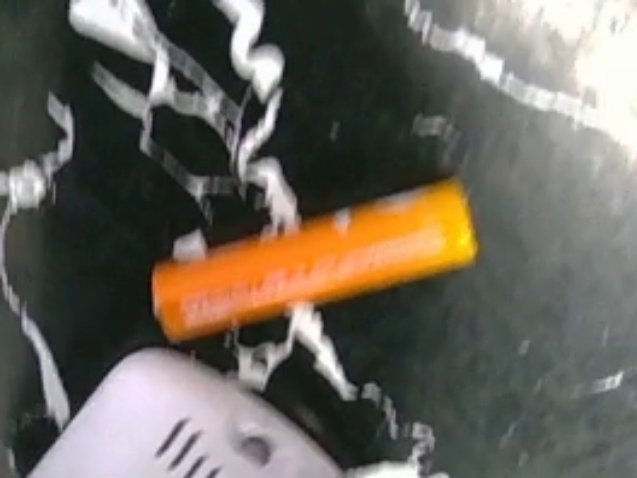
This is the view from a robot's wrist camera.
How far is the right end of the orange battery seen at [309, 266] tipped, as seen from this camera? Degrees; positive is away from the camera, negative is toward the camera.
-8

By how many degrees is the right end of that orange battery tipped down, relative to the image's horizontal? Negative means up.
-17

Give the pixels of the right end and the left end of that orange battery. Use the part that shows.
[470, 219] and [156, 312]

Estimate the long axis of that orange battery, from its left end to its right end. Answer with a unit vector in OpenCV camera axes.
[0.95, -0.28, -0.12]

